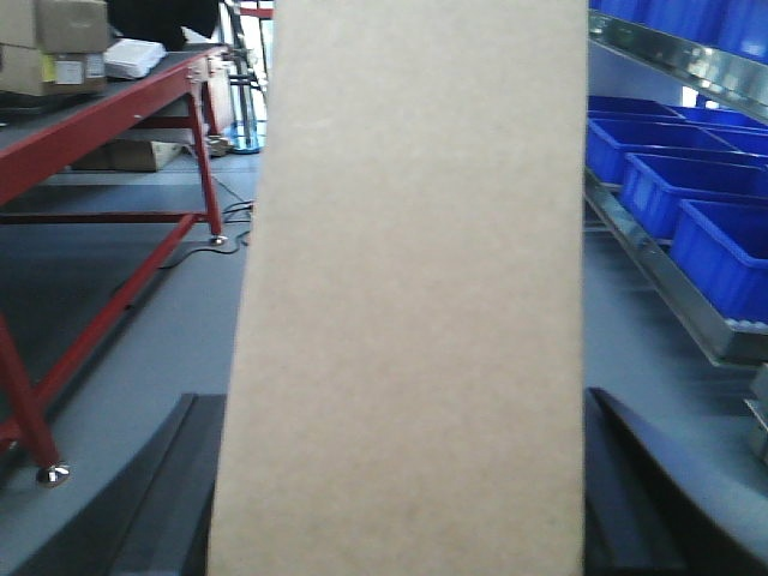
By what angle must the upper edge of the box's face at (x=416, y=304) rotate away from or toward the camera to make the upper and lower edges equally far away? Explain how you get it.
Normal (right, down, forward): (0.00, -0.12, -0.99)
Result: Turn it toward the camera by 5°

